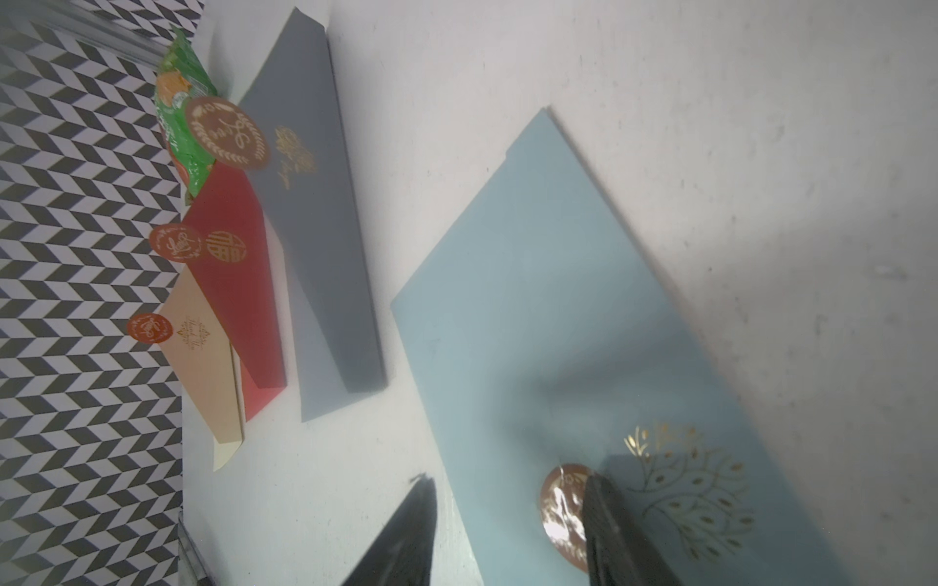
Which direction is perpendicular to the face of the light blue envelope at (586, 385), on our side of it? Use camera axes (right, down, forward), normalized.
(-0.68, -0.04, -0.73)
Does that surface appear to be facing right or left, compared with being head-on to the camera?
left
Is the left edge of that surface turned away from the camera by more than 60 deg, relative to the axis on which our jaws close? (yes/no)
no
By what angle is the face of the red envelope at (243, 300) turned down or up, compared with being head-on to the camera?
up by 25 deg
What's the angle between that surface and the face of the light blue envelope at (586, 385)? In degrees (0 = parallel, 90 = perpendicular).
84 deg
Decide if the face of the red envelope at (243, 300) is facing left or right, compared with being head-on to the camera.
right
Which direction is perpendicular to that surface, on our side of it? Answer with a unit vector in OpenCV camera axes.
(0.74, -0.42, -0.53)
